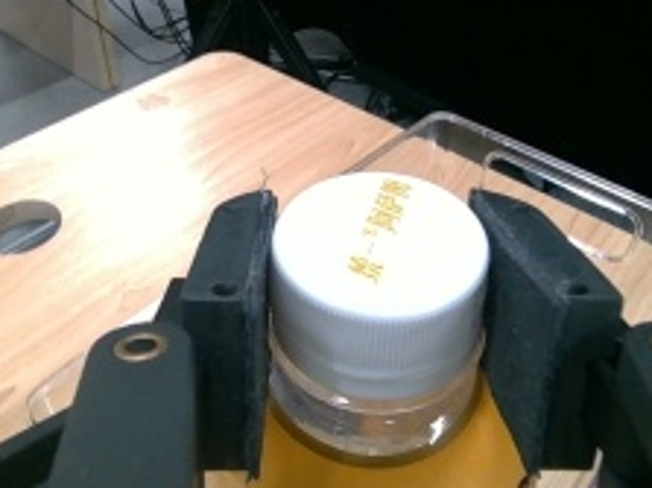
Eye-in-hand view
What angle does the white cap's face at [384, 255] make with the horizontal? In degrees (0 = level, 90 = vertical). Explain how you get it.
Normal (right, down, forward): (0.01, -0.74, -0.68)
Up: (0.03, -0.73, -0.69)
Result: 2 deg
